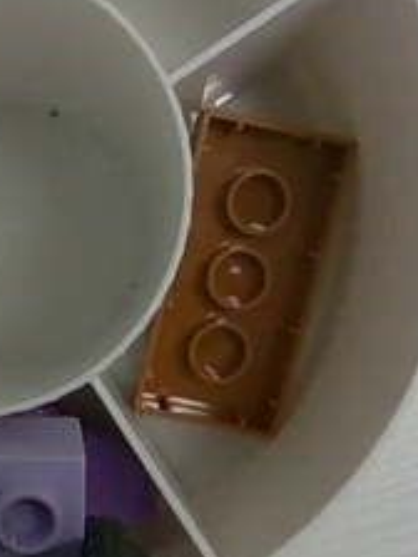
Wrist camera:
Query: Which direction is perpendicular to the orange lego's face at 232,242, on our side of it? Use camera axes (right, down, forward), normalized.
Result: [0.11, 0.16, -0.98]
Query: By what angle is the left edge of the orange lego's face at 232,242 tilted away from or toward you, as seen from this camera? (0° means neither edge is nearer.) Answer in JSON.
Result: {"direction": "toward", "degrees": 7}
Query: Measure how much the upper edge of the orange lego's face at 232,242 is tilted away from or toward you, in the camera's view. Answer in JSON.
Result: {"direction": "toward", "degrees": 7}
